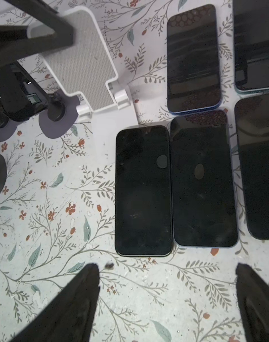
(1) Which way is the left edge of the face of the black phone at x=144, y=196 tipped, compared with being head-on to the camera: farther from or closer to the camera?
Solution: farther from the camera
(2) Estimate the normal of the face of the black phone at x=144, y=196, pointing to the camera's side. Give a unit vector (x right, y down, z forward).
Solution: (-0.44, -0.20, -0.88)
